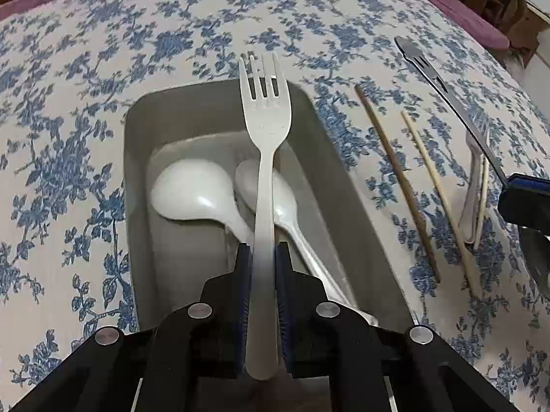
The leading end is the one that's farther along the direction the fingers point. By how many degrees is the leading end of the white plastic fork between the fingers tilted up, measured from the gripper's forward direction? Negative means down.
53

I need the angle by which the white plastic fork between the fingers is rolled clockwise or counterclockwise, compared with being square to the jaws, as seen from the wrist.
1 degree clockwise

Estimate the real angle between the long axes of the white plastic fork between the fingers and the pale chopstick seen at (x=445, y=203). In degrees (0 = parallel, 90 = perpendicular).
14 degrees

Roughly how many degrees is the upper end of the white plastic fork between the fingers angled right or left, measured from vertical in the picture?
1 degree right

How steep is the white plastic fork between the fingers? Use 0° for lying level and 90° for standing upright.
13 degrees

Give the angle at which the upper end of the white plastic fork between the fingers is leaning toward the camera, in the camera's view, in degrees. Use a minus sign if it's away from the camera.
-19

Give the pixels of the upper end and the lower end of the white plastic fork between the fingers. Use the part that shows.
(x=267, y=52) and (x=261, y=379)

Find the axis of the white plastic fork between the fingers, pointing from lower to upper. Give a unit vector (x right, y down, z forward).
x=0.01, y=-0.96, z=0.28

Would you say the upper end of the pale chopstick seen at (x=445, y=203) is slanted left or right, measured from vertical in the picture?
Left

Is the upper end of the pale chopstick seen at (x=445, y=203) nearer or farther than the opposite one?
Farther

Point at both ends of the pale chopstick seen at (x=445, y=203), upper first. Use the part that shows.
(x=402, y=110) and (x=477, y=299)

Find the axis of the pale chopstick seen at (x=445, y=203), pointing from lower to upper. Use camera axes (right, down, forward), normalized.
x=-0.15, y=-0.89, z=0.44

